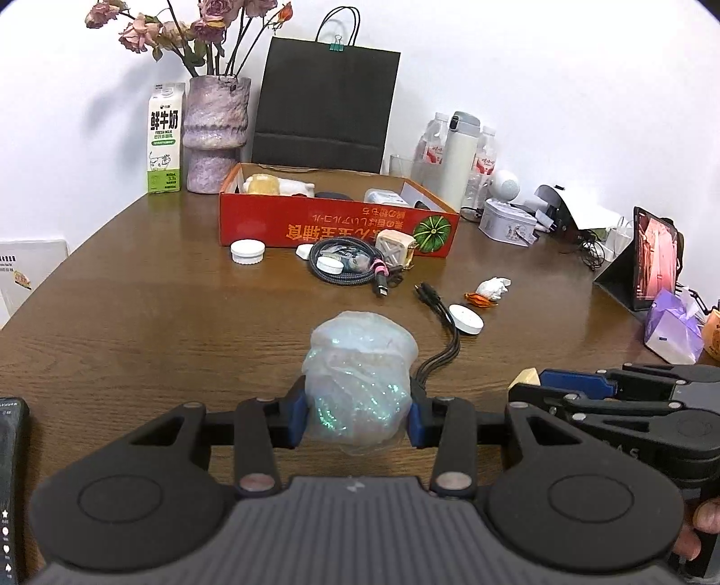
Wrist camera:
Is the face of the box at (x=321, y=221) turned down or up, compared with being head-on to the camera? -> Down.
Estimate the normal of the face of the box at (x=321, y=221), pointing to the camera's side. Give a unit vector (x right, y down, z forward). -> (0.22, 0.56, -0.80)
